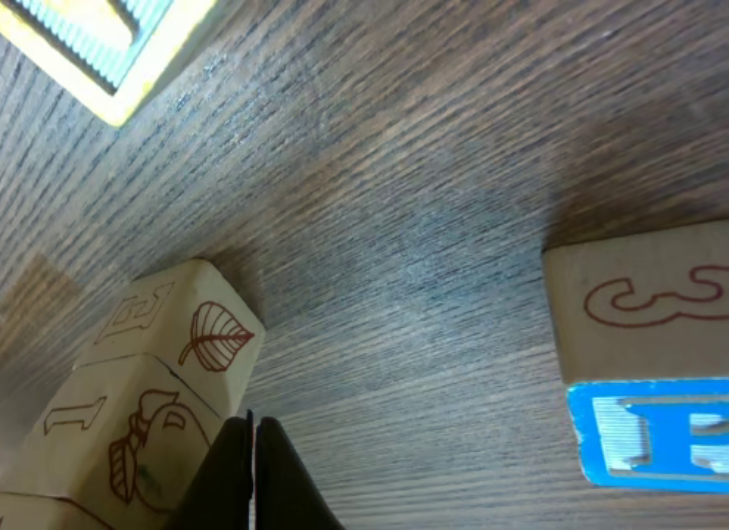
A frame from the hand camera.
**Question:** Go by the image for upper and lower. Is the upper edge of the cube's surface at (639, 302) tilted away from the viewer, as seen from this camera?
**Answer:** Yep

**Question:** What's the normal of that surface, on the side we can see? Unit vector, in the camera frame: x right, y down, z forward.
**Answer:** x=-0.35, y=-0.73, z=-0.59

